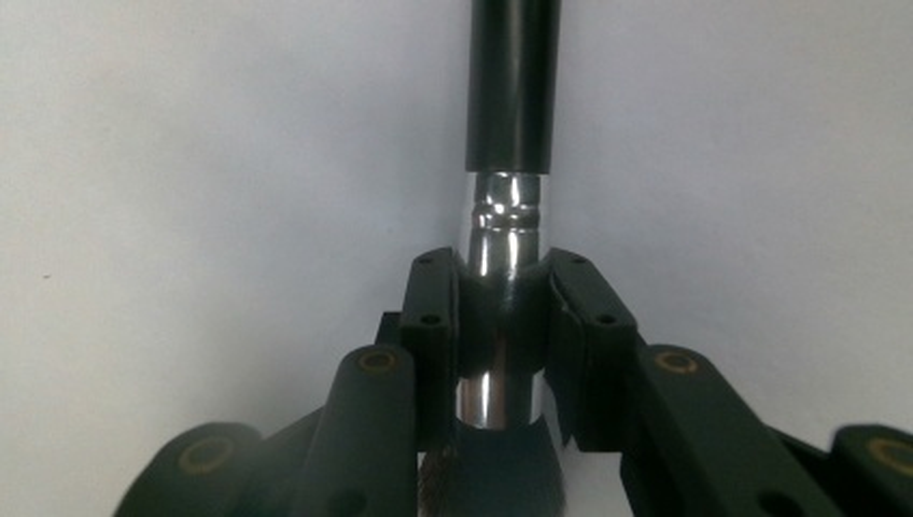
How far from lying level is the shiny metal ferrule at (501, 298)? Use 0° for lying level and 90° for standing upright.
1°

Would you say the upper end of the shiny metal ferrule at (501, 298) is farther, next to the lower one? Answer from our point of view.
no

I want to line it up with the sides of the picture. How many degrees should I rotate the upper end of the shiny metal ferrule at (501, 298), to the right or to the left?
0°

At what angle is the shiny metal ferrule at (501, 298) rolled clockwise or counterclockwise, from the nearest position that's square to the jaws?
2° counterclockwise

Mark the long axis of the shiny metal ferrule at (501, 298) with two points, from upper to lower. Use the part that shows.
(501, 173) and (501, 428)

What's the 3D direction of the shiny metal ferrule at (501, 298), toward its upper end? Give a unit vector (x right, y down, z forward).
(-0.02, -0.97, -0.23)

